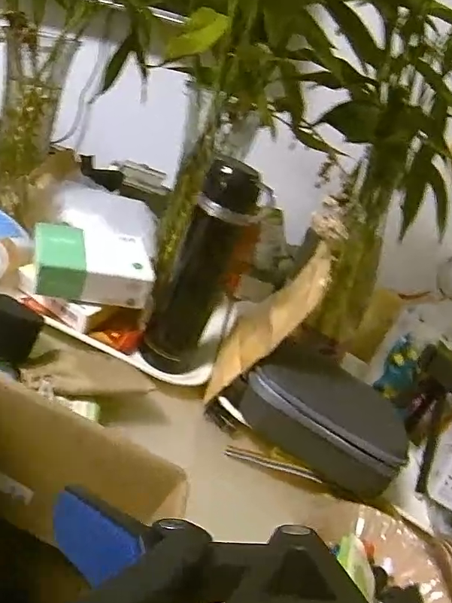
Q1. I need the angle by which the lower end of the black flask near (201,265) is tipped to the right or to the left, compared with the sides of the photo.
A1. Left by 22°

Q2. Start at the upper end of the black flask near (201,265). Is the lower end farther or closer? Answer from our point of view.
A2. Farther

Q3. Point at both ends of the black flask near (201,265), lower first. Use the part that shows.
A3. (155,367) and (240,161)

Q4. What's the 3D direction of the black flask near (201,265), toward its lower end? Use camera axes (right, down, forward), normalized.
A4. (-0.42, 0.81, 0.41)

